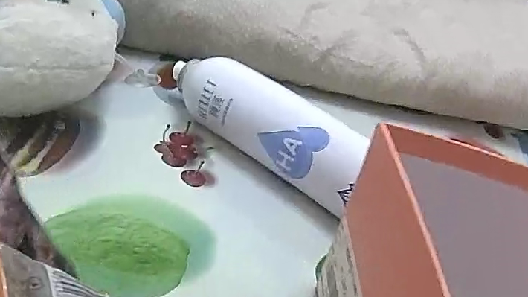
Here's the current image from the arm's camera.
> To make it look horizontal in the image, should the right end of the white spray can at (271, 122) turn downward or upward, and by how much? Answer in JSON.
{"turn": "up", "degrees": 34}
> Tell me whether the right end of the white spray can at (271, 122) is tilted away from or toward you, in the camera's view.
toward
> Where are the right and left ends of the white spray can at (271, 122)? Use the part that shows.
(362, 187) and (176, 63)
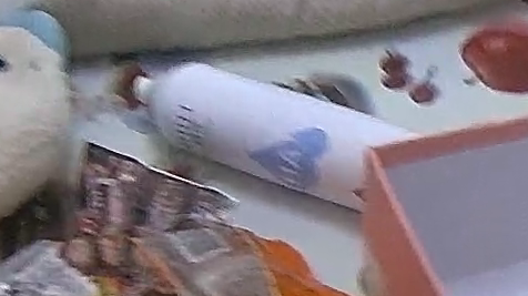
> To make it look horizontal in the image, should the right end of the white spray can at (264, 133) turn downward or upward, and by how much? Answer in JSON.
{"turn": "up", "degrees": 18}
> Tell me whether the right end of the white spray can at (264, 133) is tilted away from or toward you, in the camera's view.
toward
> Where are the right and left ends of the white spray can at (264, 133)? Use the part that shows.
(400, 177) and (131, 87)
